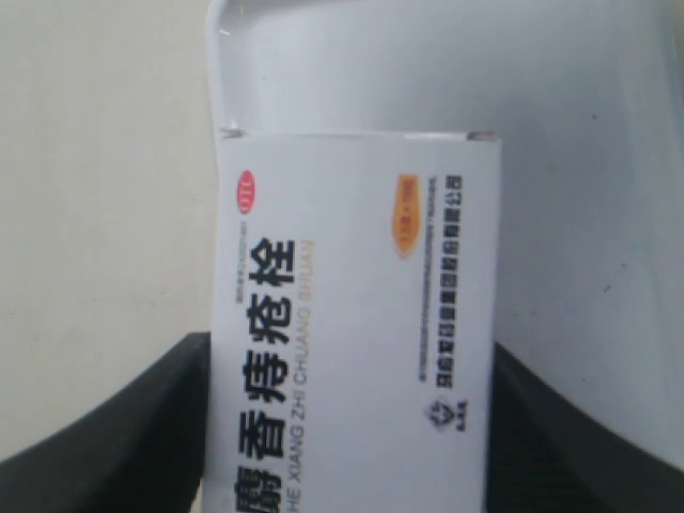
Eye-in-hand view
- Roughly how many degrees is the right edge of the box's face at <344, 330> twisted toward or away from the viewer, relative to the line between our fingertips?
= toward the viewer by 13 degrees
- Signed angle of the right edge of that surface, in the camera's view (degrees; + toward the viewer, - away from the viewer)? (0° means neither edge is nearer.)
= 12
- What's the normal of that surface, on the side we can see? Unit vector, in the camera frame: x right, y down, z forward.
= (-0.21, -0.01, -0.98)
